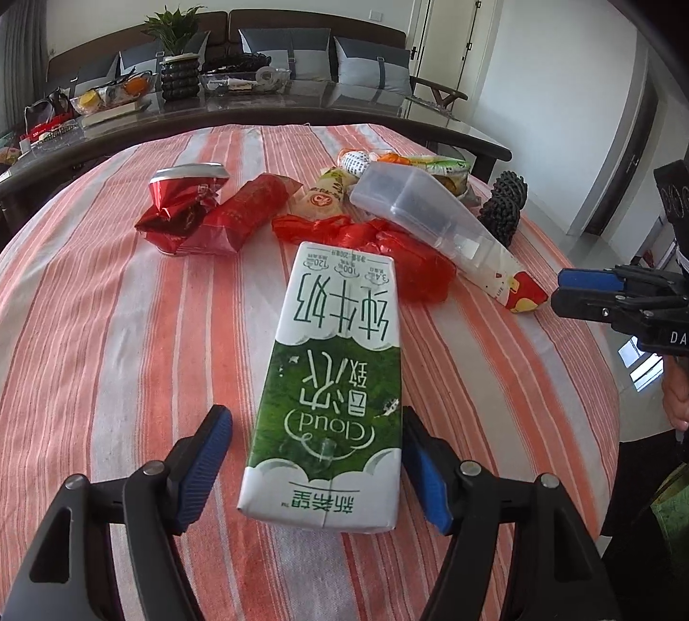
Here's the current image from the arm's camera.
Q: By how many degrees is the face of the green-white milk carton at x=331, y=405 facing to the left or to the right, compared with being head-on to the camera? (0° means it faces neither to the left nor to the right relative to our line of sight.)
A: 10° right
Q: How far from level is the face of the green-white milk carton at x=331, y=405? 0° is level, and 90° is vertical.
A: 1°
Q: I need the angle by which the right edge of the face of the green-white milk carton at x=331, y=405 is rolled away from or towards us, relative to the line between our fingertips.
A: 5° away
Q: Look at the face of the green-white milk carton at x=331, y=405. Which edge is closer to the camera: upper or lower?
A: lower
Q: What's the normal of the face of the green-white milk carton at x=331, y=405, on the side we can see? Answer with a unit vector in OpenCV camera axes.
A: (0.19, -0.63, -0.75)
